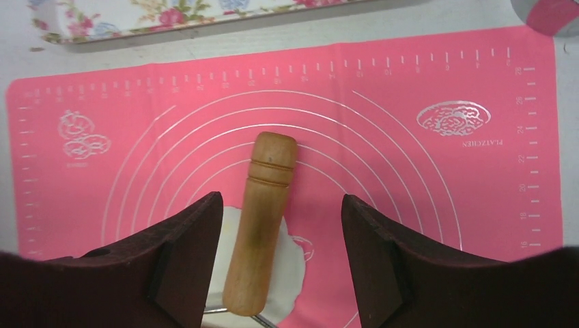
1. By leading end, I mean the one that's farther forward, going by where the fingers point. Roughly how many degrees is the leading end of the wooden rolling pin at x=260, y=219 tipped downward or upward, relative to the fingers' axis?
43 degrees upward
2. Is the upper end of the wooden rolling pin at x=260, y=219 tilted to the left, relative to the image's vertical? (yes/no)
no
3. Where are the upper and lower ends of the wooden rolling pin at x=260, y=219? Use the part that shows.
x=276, y=133 and x=242, y=315
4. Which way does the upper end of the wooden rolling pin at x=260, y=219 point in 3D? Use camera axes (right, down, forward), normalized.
(0.19, -0.98, -0.05)
